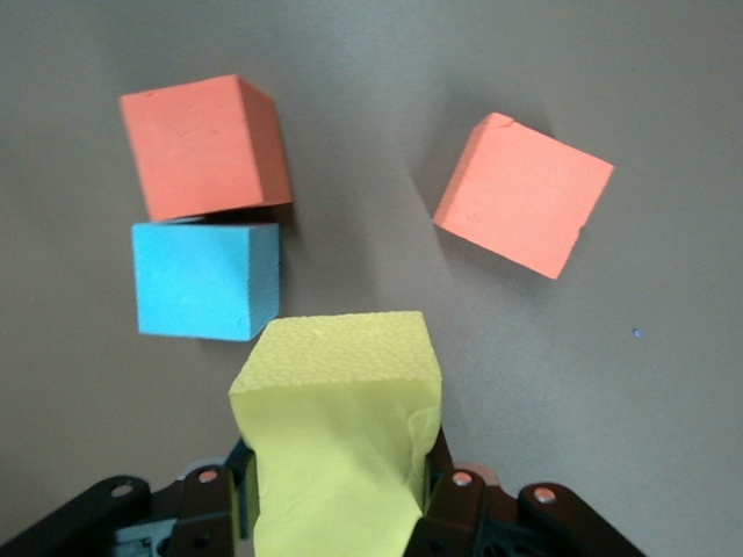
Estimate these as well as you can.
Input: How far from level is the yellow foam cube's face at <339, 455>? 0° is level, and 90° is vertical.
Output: 5 deg.
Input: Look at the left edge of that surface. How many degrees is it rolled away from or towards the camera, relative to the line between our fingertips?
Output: Away from the camera by 1 deg.
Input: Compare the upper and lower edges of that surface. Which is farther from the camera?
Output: The lower edge.
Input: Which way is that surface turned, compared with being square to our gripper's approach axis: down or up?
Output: Down.
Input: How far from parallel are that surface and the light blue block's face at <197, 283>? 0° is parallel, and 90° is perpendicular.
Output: 5 deg.
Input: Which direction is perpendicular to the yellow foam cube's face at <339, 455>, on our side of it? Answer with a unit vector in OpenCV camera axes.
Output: [-0.02, 0.24, -0.97]
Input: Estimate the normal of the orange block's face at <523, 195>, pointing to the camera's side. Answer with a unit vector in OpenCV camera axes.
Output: [-0.07, 0.16, -0.98]
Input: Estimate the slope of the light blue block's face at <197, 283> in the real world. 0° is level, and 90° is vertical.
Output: 1 deg.
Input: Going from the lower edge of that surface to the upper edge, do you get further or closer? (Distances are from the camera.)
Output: Closer.
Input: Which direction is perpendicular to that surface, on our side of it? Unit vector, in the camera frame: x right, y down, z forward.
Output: [-0.06, 0.18, -0.98]
